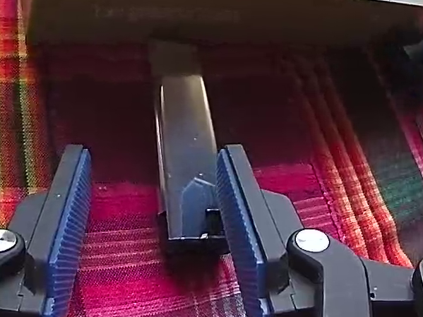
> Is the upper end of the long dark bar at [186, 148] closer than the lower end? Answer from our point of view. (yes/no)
No
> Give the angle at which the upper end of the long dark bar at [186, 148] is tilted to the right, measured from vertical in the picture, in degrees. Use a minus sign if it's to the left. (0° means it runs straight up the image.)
-5
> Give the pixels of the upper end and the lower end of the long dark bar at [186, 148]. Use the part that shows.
[175, 41] and [195, 256]
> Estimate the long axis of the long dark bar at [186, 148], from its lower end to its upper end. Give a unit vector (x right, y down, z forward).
x=-0.12, y=-0.90, z=0.43
